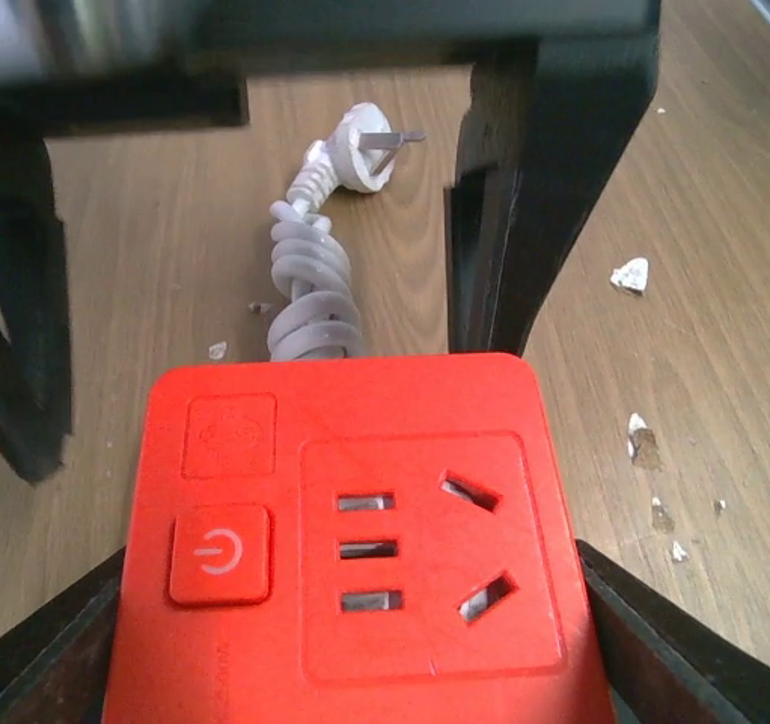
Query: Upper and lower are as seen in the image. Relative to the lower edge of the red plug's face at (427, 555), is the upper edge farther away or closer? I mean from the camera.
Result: farther away
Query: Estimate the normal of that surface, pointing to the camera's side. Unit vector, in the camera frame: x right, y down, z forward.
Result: x=0.04, y=-0.50, z=-0.87
